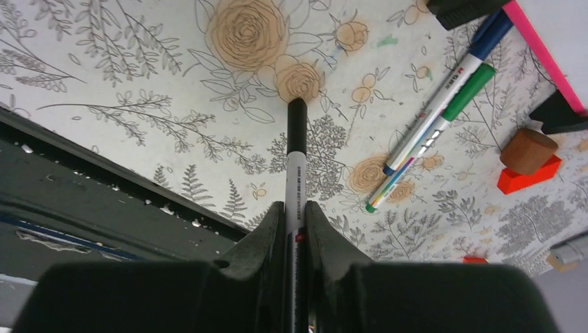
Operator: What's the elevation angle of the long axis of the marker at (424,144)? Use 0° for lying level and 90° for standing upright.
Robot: 2 degrees
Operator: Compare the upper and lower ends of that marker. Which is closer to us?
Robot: Upper
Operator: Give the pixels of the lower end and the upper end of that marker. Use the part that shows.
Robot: (367,210) and (491,66)
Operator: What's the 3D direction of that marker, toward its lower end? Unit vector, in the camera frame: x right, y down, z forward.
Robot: [-0.43, 0.72, 0.54]
